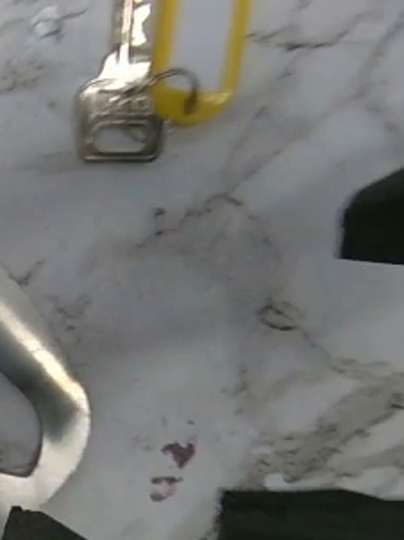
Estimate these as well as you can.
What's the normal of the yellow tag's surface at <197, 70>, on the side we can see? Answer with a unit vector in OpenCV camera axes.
[0.46, 0.00, -0.89]
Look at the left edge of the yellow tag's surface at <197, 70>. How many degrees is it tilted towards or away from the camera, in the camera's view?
26 degrees towards the camera.
